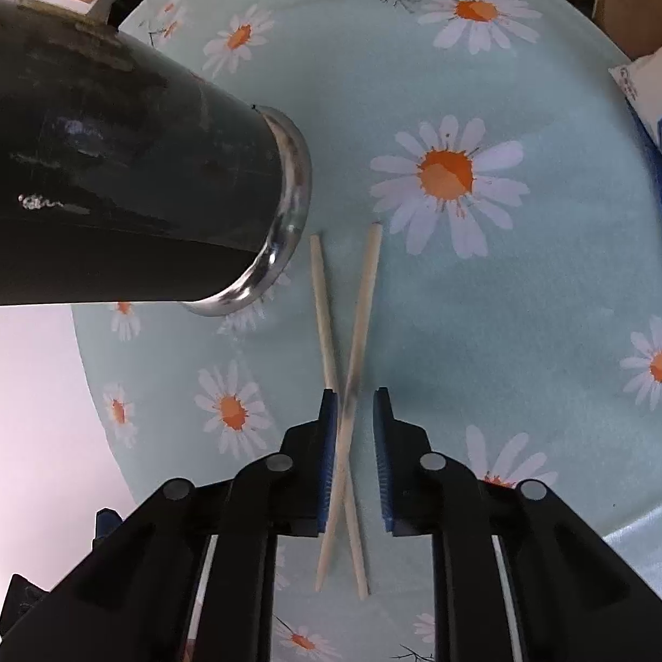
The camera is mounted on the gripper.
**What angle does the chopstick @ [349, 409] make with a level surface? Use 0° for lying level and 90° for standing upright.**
1 degree

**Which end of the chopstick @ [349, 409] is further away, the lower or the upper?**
the lower end

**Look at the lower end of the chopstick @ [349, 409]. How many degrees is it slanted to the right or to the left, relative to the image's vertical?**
to the left by 8 degrees

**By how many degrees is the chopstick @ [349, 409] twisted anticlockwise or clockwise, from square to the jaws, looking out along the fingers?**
clockwise by 8 degrees

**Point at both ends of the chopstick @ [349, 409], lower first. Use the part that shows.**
[320, 591] and [375, 223]

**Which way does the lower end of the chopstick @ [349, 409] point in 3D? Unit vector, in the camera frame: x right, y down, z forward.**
x=-0.13, y=0.98, z=0.14

